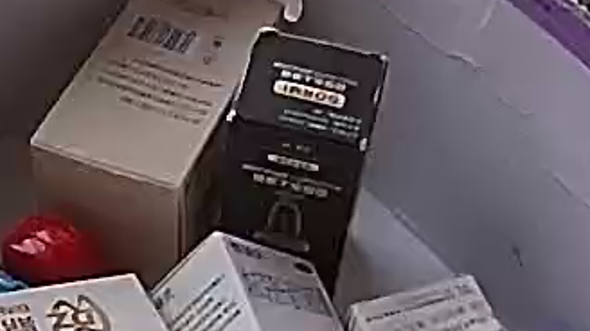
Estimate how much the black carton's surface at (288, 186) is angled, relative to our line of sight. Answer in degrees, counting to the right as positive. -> -10
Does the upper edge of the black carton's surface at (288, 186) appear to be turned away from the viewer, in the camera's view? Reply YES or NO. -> NO
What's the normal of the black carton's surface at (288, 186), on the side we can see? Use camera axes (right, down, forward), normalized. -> [-0.13, 0.67, -0.73]
